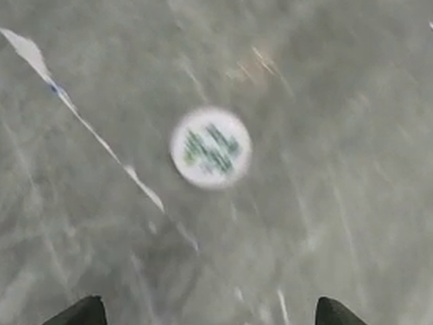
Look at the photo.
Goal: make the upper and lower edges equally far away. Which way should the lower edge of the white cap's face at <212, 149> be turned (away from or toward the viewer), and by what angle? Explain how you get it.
Normal (right, down, forward): [0.12, 0.19, -0.97]
Result: Turn it 10° toward the viewer.
